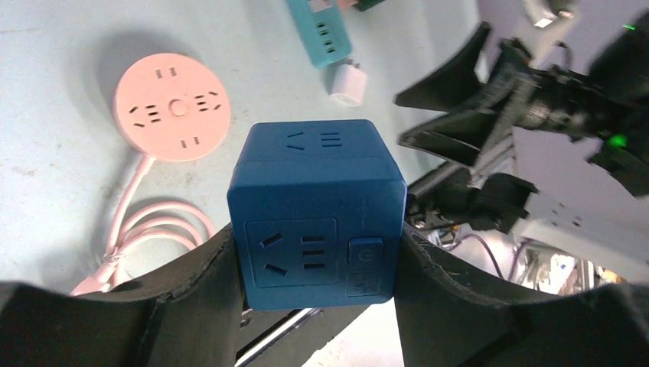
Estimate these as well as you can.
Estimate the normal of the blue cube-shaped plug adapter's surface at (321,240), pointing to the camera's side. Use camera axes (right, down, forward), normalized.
(0.05, 0.43, -0.90)
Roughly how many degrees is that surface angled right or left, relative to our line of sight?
3 degrees right
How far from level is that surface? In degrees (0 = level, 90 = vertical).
39 degrees
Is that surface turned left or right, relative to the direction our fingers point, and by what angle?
4 degrees right
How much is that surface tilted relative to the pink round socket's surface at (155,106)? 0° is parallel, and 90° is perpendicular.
39 degrees
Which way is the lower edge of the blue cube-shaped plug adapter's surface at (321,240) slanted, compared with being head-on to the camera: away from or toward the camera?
away from the camera
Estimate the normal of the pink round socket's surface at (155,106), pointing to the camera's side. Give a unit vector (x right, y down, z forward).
(0.60, 0.04, -0.80)
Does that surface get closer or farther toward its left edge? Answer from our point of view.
closer
